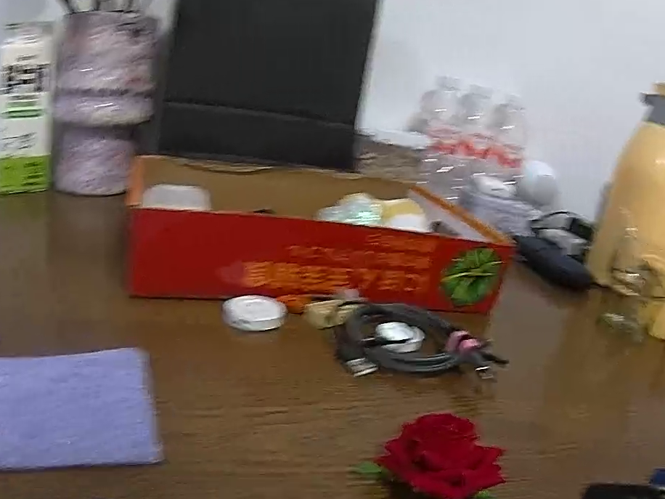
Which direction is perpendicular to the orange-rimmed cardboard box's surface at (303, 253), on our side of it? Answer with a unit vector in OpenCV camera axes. x=0.29, y=0.40, z=-0.87
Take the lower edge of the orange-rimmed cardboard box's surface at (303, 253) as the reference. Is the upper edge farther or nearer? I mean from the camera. Nearer.
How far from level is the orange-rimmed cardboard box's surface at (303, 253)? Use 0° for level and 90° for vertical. 87 degrees.
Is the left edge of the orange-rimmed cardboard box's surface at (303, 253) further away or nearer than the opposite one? Nearer.
